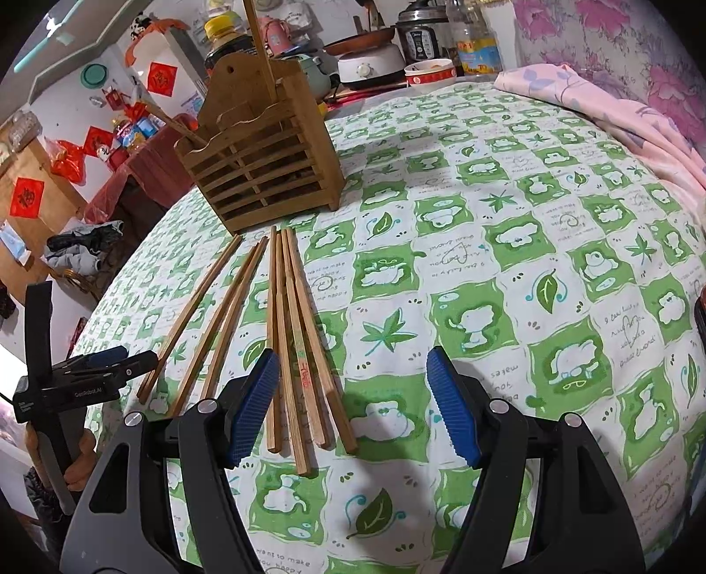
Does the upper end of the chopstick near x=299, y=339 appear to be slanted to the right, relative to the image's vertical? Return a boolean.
false
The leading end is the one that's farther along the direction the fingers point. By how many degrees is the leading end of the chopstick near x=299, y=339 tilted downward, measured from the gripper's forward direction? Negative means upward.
-28
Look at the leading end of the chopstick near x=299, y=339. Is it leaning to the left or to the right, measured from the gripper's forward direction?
left
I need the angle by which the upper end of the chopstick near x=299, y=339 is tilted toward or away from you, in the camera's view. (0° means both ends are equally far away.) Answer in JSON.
{"direction": "away", "degrees": 45}
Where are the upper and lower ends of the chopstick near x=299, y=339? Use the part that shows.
x=283, y=228 and x=322, y=448
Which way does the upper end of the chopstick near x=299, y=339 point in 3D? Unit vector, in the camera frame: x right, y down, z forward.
x=-0.26, y=-0.66, z=0.70
